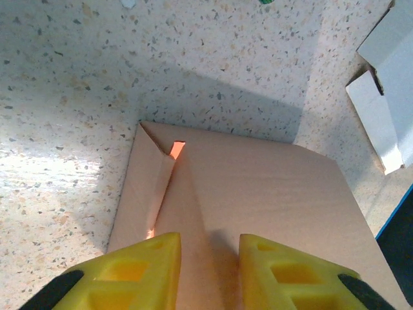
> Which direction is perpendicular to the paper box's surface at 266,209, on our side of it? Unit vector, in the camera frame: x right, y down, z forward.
(0.54, -0.58, -0.61)
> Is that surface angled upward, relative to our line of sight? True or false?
True
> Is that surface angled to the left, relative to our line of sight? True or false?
False
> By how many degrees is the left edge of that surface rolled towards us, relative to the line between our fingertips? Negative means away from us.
33
